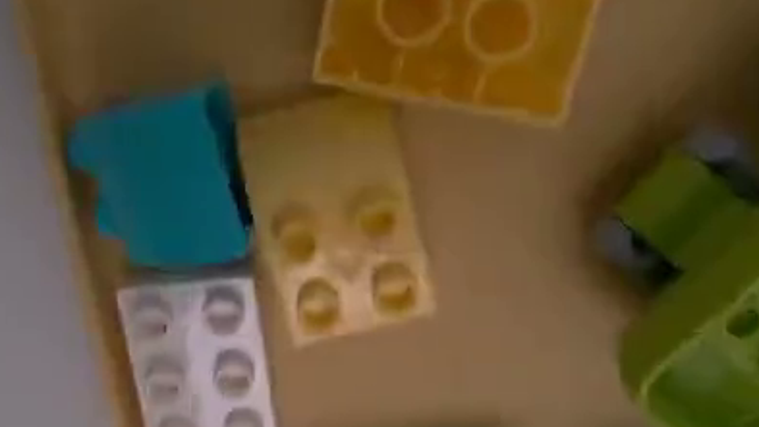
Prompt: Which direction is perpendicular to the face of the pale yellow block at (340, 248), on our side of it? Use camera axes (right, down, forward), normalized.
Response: (0.07, 0.19, -0.98)

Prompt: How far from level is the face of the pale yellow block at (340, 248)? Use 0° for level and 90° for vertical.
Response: 6°.

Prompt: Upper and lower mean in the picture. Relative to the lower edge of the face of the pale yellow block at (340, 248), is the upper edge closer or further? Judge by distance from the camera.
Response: Closer.

